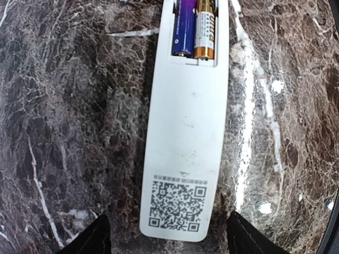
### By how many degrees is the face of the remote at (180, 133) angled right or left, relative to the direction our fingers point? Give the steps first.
Normal (right, down, forward): x=-0.09, y=-0.02, z=-1.00
Fingers: x=-0.02, y=-0.40, z=0.92
Result: Left by 6°.

